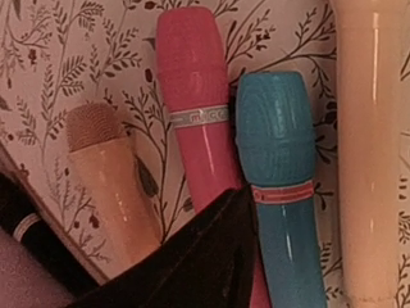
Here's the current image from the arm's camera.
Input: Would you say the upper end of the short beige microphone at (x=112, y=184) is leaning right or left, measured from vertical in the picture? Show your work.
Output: Ends: upper (x=86, y=104); lower (x=146, y=261)
Result: Left
